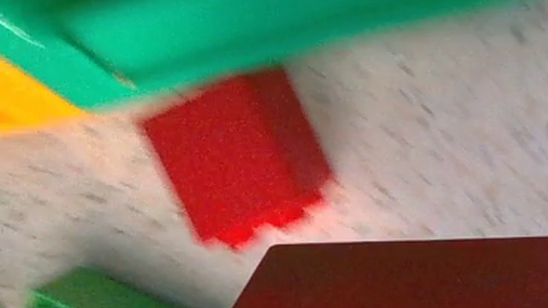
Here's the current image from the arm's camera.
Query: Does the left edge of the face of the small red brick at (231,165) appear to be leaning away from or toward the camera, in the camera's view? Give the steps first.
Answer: Normal (right, down, forward): x=-0.37, y=0.20, z=-0.91
Result: Away
